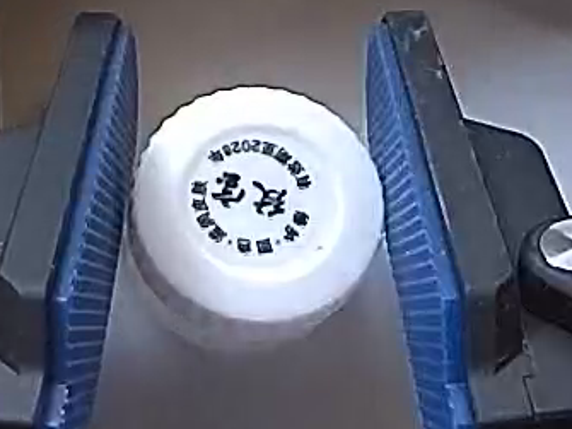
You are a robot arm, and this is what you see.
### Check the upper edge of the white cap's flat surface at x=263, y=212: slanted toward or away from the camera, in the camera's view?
away

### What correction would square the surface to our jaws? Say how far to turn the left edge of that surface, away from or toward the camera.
turn it 6 degrees away from the camera

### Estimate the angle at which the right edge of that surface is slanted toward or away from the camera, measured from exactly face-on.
8 degrees away

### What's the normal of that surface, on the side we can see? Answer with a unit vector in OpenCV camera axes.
(0.15, -0.23, -0.96)

